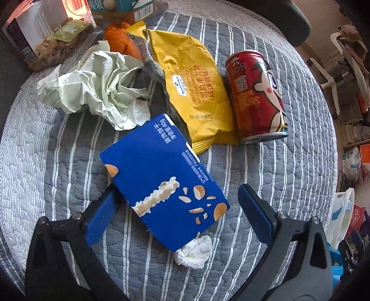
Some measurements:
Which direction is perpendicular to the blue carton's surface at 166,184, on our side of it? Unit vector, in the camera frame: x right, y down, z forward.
(0.22, -0.12, -0.97)
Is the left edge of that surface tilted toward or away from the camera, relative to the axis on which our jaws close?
Toward the camera.
